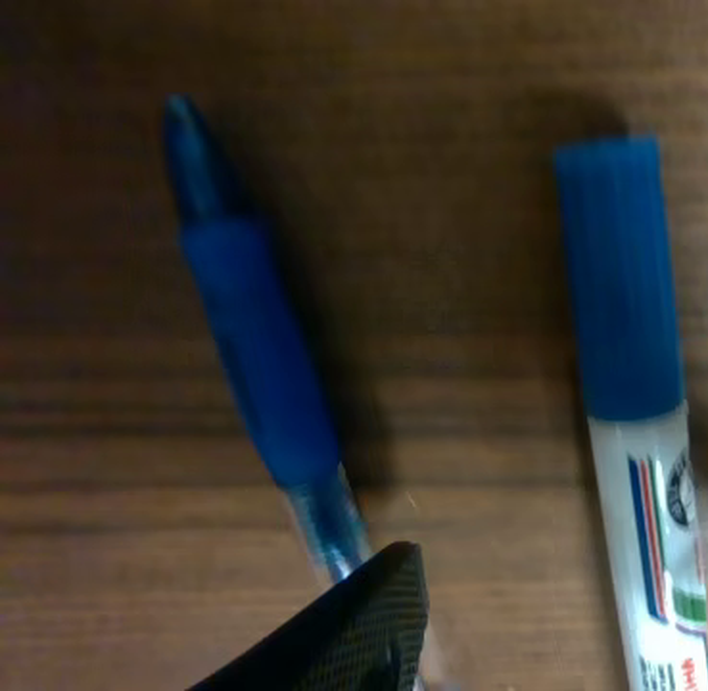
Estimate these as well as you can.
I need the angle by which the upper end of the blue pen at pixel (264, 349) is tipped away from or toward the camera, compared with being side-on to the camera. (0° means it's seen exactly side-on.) 11° toward.
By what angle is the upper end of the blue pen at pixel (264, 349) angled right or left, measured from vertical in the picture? 21° left.
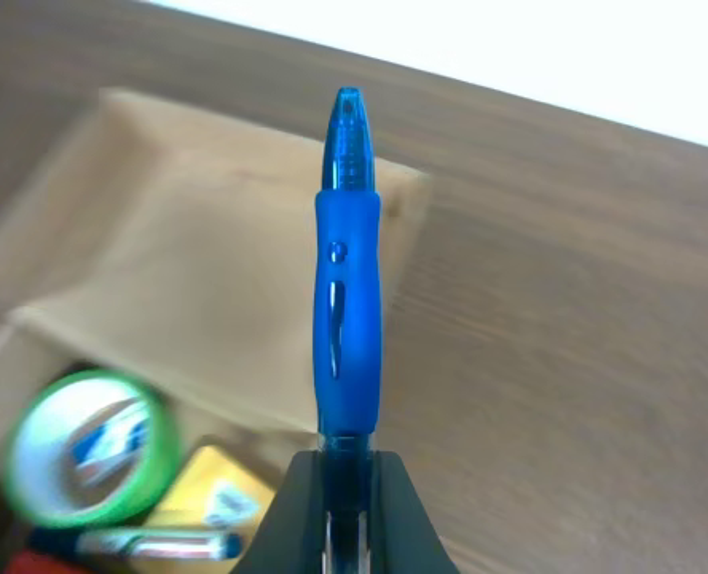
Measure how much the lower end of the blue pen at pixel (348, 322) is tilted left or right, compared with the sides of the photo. 1° left.
